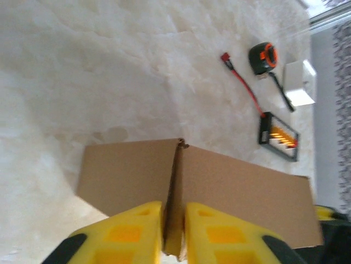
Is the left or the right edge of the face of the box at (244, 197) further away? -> right
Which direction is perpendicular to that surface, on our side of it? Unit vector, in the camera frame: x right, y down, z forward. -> x=0.59, y=-0.27, z=-0.76
